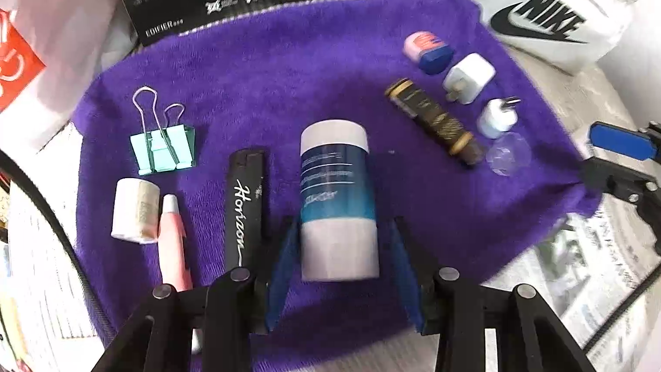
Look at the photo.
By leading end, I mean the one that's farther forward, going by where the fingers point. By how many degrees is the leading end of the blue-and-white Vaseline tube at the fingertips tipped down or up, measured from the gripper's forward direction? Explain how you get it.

Ends: upper (x=329, y=119); lower (x=342, y=282)
Axis, lower to upper (right, down, forward): (-0.06, -0.94, 0.35)
Fingers: (0.04, -0.37, 0.93)
Result: Up by 48 degrees

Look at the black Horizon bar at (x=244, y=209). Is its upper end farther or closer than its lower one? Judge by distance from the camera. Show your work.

Ends: upper (x=249, y=146); lower (x=242, y=273)
Axis, lower to upper (right, down, forward): (-0.03, -0.94, 0.33)
Result: Farther

